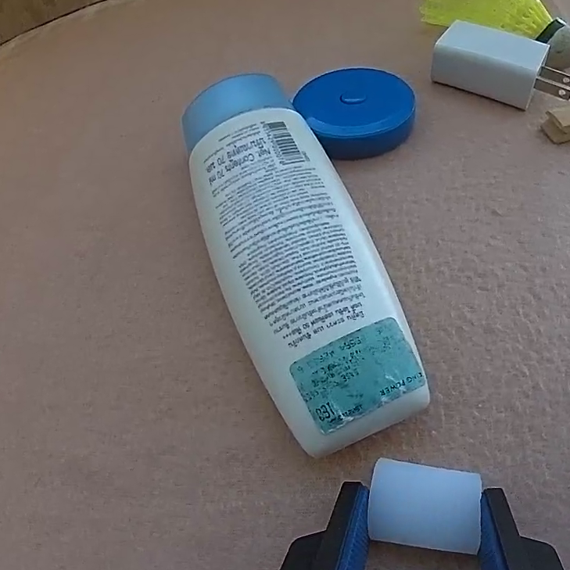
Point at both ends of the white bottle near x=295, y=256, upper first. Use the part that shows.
x=230, y=76 and x=368, y=435
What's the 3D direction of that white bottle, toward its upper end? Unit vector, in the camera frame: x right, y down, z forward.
x=-0.32, y=-0.82, z=0.47
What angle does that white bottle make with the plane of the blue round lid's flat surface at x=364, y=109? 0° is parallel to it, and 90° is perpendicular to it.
4 degrees
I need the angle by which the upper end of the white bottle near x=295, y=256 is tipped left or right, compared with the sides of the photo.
Left by 21 degrees
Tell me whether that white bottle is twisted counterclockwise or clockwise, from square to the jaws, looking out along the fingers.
Counterclockwise
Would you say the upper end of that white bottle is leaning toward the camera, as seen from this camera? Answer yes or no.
No
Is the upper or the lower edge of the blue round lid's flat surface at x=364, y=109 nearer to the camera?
Lower
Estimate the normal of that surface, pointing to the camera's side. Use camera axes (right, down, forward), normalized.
x=-0.16, y=-0.50, z=-0.85
